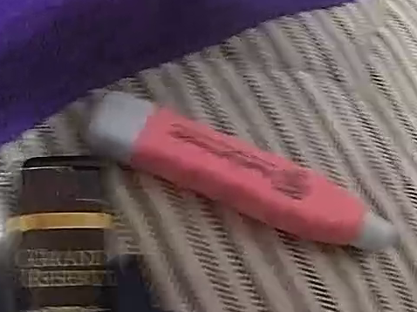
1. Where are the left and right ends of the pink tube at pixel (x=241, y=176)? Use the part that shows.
(x=86, y=109) and (x=393, y=245)
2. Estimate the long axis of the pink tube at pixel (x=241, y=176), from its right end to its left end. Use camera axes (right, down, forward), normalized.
x=-0.91, y=-0.40, z=-0.10
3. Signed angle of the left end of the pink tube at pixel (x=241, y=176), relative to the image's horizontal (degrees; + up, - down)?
24
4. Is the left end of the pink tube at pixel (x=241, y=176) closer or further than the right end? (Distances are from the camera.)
closer
